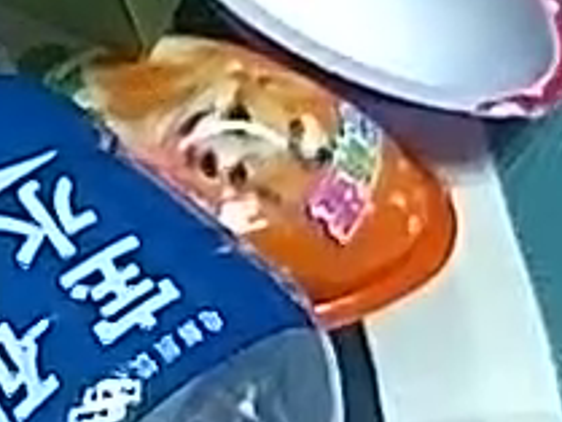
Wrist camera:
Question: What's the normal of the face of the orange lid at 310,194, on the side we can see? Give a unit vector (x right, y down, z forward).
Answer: (0.42, -0.52, -0.75)

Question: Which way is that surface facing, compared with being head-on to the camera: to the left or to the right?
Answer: To the right

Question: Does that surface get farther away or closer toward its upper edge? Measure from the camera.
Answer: Farther away

